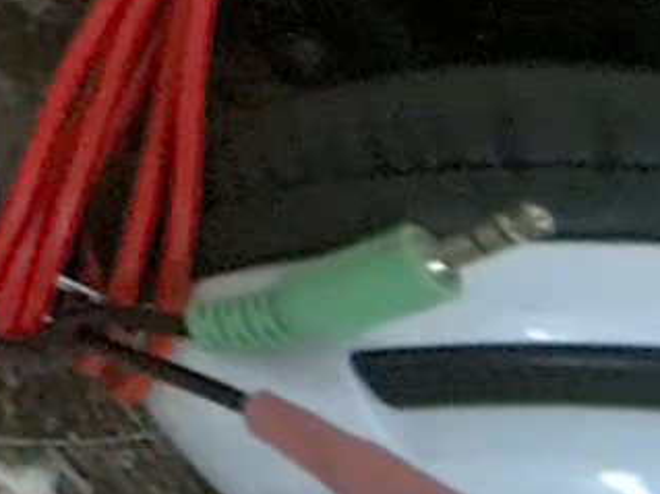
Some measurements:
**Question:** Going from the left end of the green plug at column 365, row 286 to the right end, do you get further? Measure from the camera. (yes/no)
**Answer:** no

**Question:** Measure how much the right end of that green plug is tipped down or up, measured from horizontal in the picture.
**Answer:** up by 20°

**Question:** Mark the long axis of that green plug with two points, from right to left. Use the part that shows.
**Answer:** column 551, row 219 and column 194, row 346

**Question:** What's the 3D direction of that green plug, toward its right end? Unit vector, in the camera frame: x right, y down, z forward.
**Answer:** [0.80, -0.43, -0.42]

